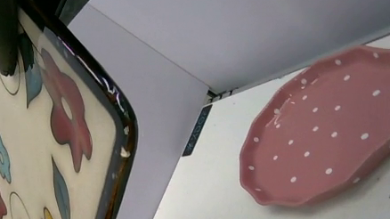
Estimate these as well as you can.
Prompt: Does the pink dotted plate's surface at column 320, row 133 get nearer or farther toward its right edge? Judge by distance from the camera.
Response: Nearer

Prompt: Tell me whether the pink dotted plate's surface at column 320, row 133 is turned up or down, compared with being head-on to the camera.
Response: Up

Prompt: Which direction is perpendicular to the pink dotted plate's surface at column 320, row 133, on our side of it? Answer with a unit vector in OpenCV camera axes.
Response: [-0.76, -0.50, -0.41]

